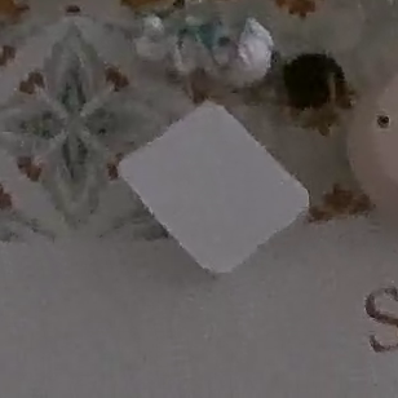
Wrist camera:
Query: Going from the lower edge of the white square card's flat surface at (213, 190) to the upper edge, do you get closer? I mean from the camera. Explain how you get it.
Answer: Normal (right, down, forward): [-0.13, -0.21, -0.97]
Result: No
